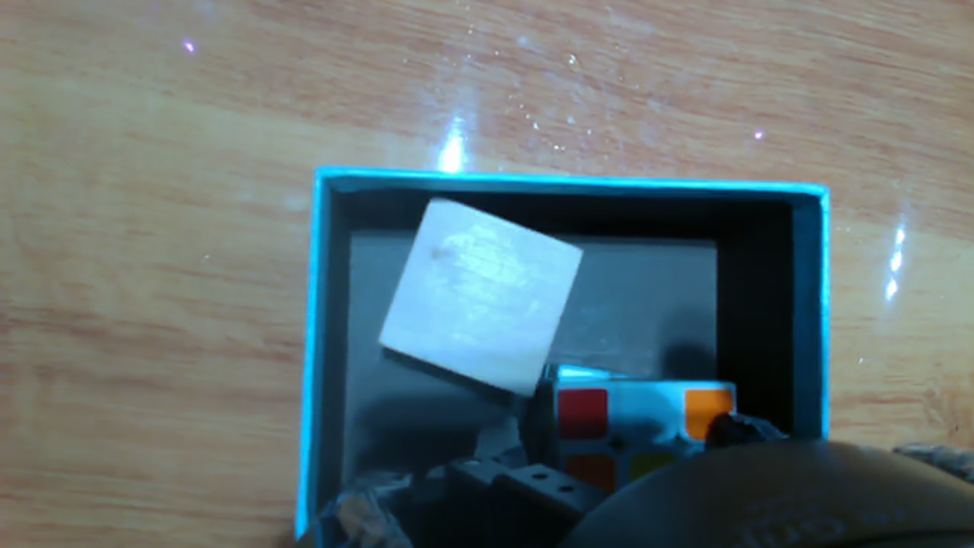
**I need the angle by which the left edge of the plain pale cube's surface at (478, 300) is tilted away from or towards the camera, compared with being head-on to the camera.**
Towards by 4 degrees

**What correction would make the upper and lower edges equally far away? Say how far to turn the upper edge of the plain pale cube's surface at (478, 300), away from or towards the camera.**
Turn it towards the camera by 3 degrees

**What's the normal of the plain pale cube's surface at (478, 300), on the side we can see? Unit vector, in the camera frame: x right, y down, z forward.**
[0.08, -0.09, -0.99]

